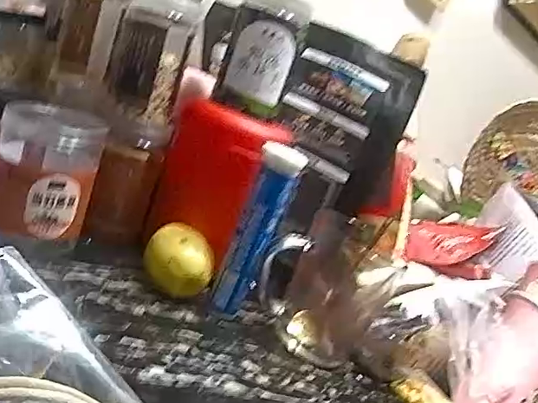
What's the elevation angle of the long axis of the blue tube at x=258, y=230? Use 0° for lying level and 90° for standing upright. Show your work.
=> Ends: lower x=221, y=312; upper x=291, y=147
Axis, upper to lower (right, down, forward): x=-0.40, y=0.89, z=0.21
Up: x=0.40, y=-0.89, z=-0.22
Result: 89°.
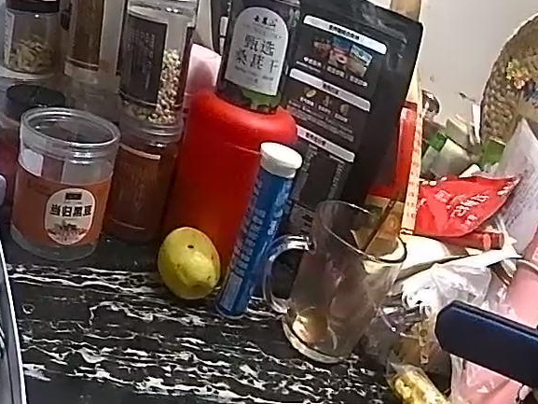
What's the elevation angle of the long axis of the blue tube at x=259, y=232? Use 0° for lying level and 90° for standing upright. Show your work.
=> Ends: upper x=284, y=145; lower x=229, y=318
Axis, lower to upper (right, down, forward): x=0.30, y=-0.88, z=-0.37
Up: x=0.33, y=-0.87, z=-0.38
Result: 88°.
